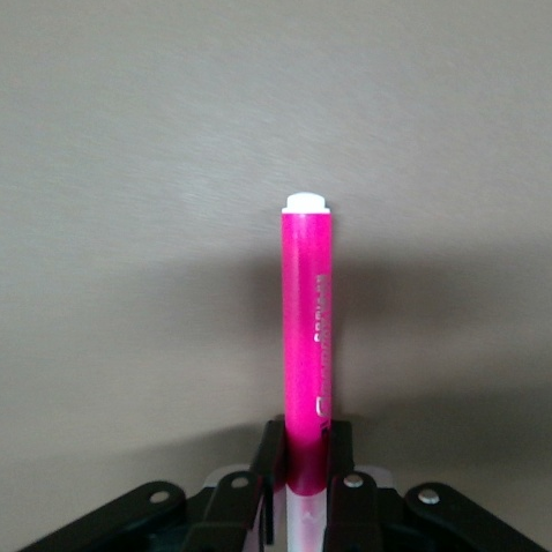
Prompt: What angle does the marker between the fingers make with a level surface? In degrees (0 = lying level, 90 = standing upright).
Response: 1°.

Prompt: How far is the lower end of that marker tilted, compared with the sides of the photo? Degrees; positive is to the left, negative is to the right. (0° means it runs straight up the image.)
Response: -1

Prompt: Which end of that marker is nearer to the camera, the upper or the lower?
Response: The upper end.

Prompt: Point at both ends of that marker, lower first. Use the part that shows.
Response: (310, 551) and (305, 193)

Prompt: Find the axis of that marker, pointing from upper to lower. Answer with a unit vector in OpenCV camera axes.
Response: x=0.02, y=0.99, z=0.17

